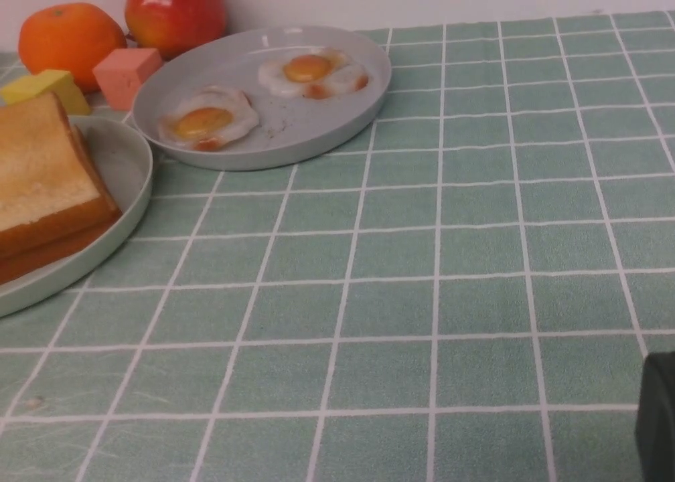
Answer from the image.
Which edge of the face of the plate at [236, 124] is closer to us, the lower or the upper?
lower
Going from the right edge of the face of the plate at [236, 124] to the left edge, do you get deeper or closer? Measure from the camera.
deeper
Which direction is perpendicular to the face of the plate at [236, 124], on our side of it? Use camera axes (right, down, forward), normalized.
(-0.13, -0.71, -0.69)
